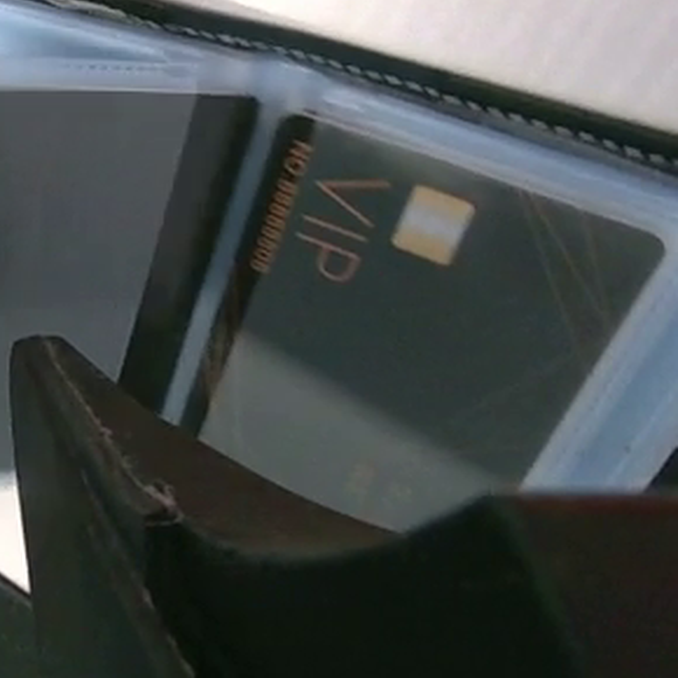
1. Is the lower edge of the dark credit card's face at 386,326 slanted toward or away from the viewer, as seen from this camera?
away
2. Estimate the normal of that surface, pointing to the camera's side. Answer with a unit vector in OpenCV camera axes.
(-0.21, 0.46, -0.86)
